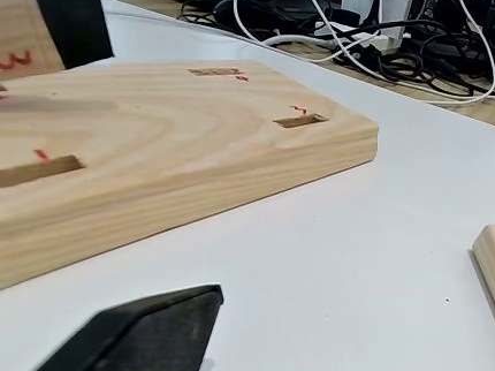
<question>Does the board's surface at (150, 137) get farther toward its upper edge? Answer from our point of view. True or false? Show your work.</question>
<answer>Normal (right, down, forward): x=0.02, y=-0.85, z=-0.53
Result: True</answer>
